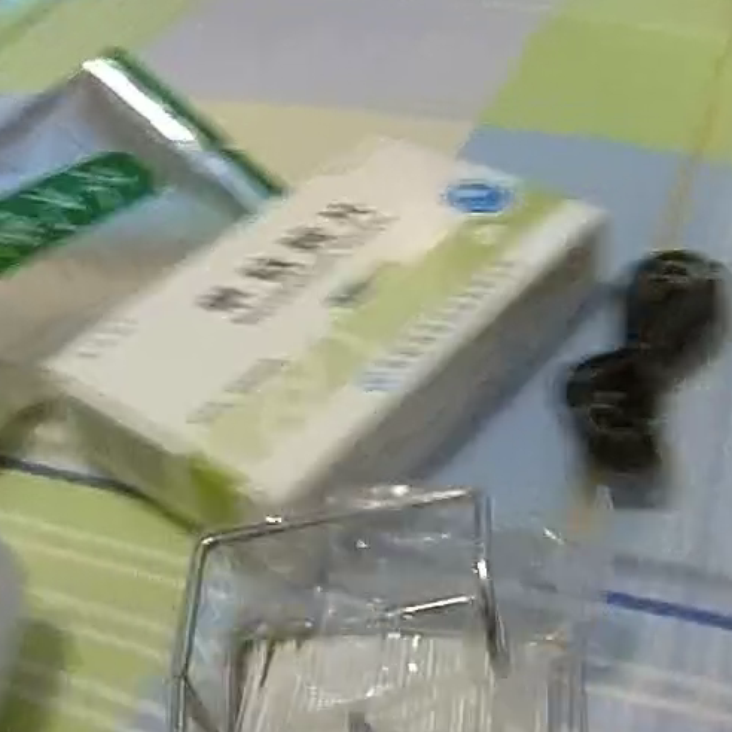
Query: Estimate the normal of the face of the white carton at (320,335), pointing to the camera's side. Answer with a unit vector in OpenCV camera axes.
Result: (-0.07, -0.76, -0.65)
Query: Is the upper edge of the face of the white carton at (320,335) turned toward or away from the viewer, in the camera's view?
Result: away from the viewer
